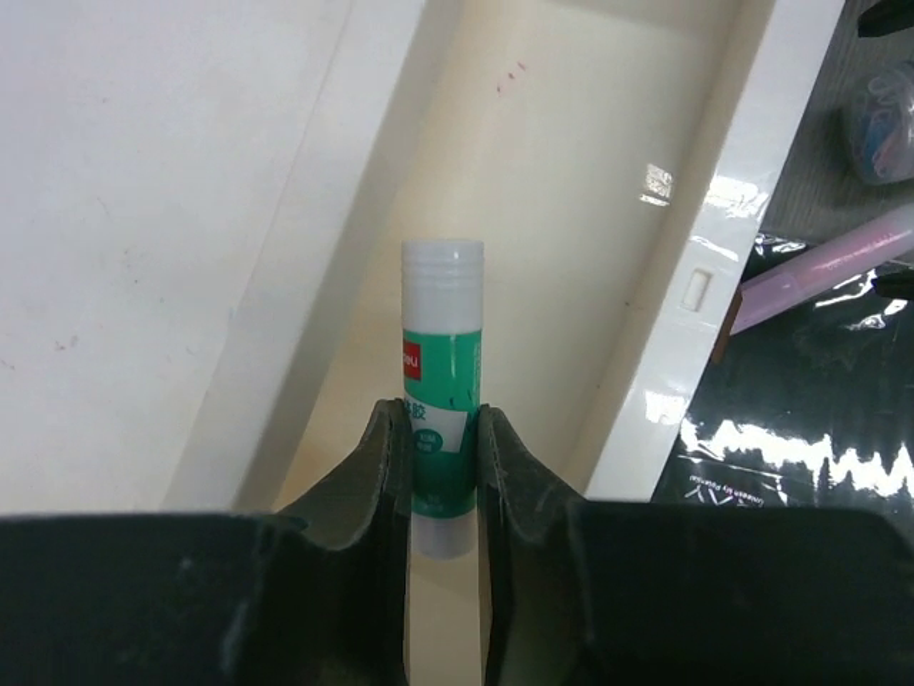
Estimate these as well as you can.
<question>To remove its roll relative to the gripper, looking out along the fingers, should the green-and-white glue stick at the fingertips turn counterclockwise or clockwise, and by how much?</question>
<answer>Turn it clockwise by 1 deg.</answer>
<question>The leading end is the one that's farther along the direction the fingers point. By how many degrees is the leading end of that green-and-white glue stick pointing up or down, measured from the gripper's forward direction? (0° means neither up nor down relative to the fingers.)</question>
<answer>Up by 50 deg.</answer>
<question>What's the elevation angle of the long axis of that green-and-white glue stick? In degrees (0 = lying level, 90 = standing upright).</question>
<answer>13 deg.</answer>
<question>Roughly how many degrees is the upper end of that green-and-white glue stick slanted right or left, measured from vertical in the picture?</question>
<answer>Left by 1 deg.</answer>
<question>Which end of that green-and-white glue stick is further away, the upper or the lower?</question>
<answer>Lower.</answer>
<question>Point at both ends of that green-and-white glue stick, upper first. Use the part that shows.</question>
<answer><438, 240> and <443, 558></answer>
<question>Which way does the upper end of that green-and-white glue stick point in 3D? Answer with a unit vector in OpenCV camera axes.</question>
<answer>x=-0.01, y=-0.98, z=-0.18</answer>
